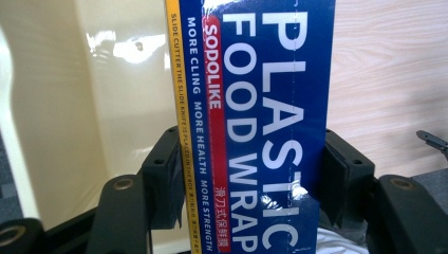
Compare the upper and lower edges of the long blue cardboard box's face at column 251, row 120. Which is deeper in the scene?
the lower edge
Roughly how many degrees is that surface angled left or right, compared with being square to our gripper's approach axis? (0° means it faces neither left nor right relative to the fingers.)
right by 2 degrees
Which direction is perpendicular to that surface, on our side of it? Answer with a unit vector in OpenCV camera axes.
(0.03, 0.25, -0.97)
